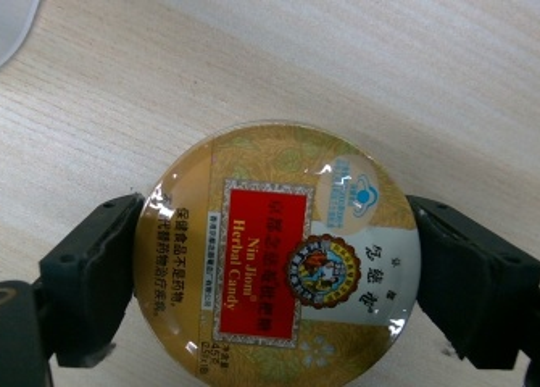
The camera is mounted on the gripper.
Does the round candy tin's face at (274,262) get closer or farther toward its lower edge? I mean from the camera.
Farther.
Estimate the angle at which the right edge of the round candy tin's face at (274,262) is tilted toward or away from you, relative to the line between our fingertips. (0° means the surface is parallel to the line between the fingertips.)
2° toward me.
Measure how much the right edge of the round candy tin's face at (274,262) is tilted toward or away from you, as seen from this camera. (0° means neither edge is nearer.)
4° away from me.
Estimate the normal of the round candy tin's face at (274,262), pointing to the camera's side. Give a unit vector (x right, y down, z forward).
(0.06, 0.11, -0.99)
